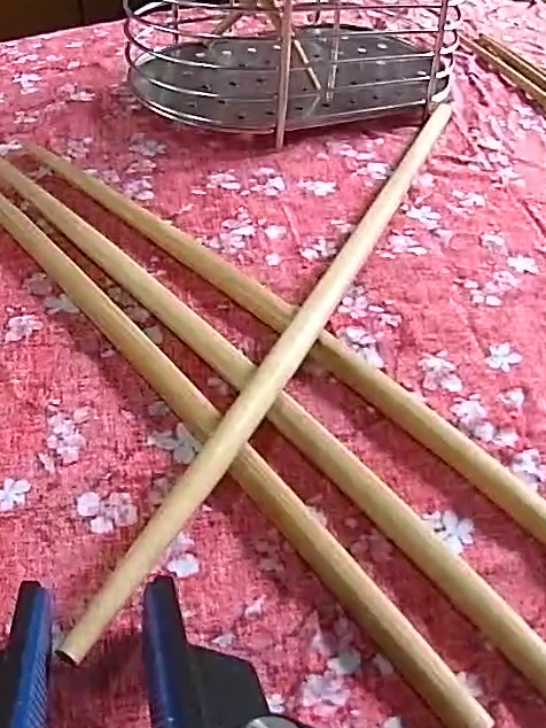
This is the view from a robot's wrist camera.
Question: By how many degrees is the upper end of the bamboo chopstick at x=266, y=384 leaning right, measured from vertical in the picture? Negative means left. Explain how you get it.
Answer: Ends: upper x=448, y=103; lower x=67, y=656
Result: 35

